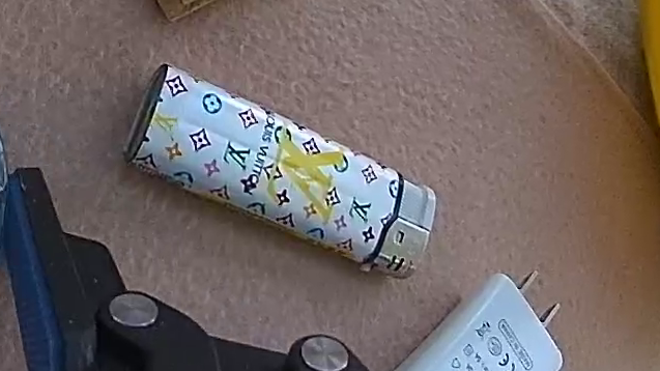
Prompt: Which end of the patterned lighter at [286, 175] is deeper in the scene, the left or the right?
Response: Right

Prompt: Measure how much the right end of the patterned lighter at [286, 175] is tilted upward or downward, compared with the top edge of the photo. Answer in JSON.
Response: {"direction": "down", "degrees": 25}

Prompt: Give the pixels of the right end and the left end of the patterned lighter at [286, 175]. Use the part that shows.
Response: [429, 240] and [140, 108]

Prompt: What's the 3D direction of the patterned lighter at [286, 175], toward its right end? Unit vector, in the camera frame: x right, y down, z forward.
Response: x=0.78, y=0.36, z=0.51

